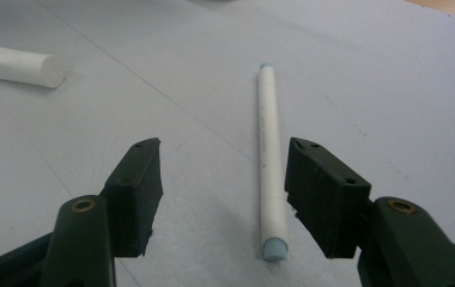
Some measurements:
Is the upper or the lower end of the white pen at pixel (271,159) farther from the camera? The upper end.
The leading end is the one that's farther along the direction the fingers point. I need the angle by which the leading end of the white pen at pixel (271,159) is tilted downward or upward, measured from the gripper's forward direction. 34 degrees upward.
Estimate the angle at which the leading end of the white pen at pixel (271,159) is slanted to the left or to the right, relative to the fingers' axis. 9 degrees to the right.
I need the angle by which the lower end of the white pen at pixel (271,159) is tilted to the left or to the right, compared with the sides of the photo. 3 degrees to the right.
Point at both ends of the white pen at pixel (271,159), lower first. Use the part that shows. (276,261) and (266,63)
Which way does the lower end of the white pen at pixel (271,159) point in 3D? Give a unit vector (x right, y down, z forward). (-0.06, 0.78, -0.63)
